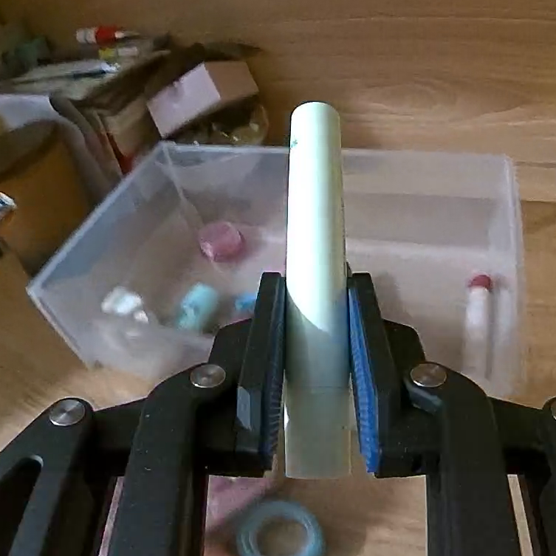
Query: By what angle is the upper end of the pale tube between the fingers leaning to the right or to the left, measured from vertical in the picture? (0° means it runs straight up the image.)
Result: 0 deg.
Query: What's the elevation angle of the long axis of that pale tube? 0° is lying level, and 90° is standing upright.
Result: 25 deg.
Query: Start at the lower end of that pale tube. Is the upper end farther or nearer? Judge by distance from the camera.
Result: Farther.
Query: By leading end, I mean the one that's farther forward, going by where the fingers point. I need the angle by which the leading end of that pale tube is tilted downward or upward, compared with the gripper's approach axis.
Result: Up by 45 deg.
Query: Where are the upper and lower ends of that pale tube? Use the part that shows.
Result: (315, 103) and (317, 478)
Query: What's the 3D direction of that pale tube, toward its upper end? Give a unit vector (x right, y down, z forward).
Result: [0.03, -0.95, 0.30]
